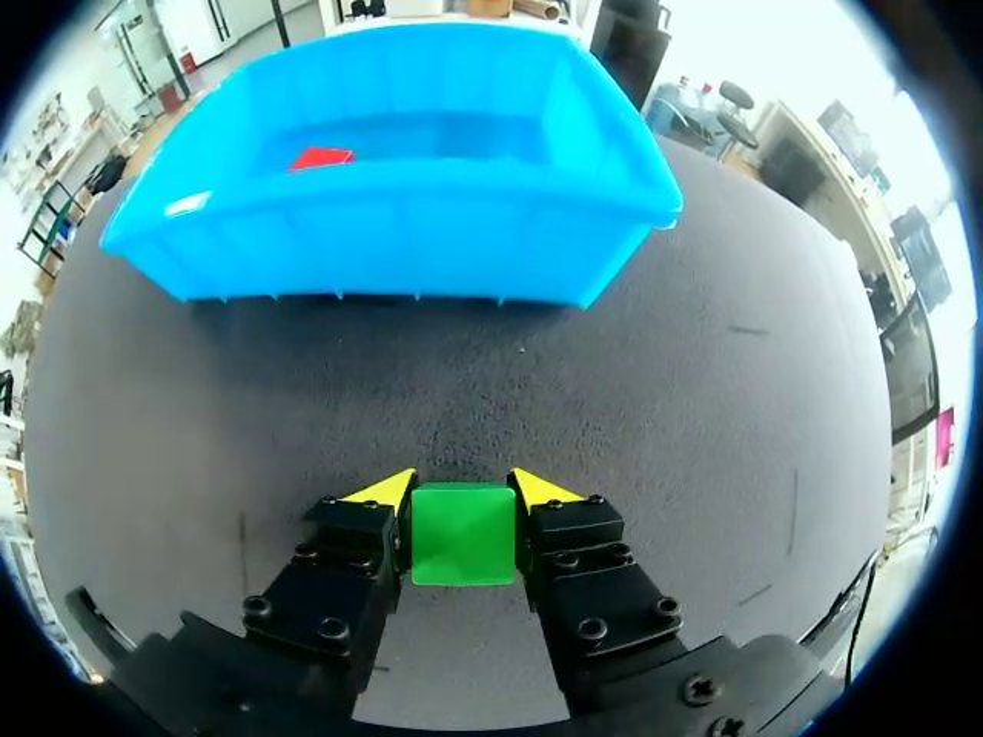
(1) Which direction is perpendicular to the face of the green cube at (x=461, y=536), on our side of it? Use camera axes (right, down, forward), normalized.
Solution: x=0.07, y=-0.32, z=-0.95
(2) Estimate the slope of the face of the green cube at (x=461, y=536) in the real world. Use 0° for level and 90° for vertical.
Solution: 3°.
